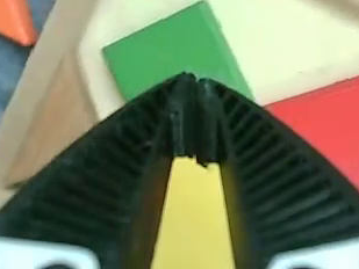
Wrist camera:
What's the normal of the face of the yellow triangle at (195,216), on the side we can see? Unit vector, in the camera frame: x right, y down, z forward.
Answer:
[-0.19, 0.35, -0.92]
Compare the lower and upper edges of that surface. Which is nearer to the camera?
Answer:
the upper edge
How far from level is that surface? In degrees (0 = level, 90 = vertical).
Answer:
2°
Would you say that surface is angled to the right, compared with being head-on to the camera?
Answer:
no
